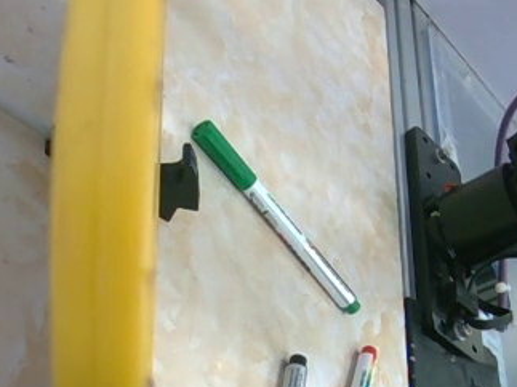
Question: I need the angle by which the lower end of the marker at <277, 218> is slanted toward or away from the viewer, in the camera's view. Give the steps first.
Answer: Ends: lower <356, 311>; upper <197, 125>
Axis, upper to lower (right, down, forward): [0.62, 0.72, 0.31]
Result: 21° away

